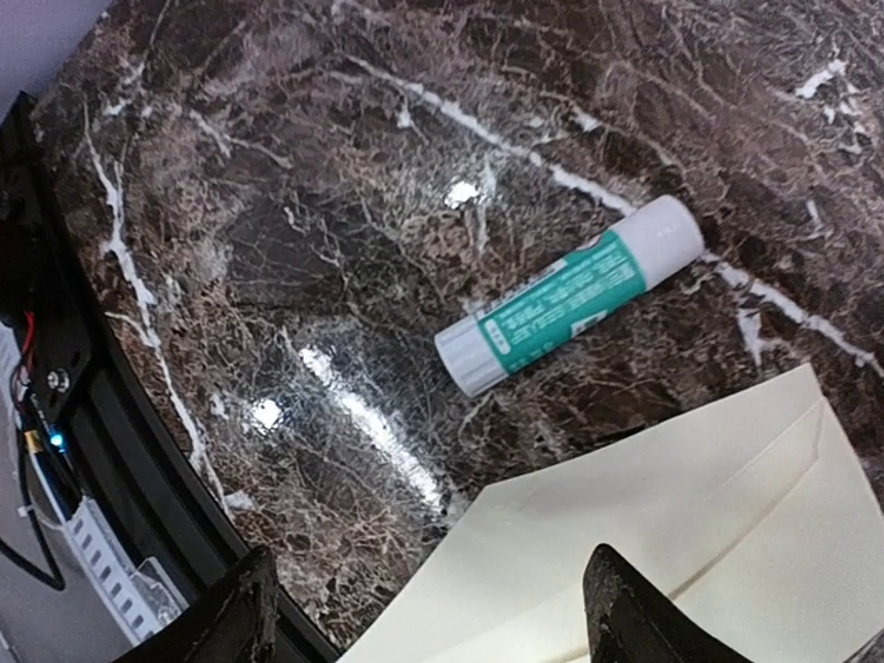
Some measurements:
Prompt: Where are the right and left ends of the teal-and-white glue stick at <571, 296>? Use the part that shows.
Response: <692, 216> and <449, 373>

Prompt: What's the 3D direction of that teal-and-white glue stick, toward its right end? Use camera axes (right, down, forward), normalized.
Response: [0.83, -0.53, -0.16]

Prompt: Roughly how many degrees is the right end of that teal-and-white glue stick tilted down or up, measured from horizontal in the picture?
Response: Up by 33°

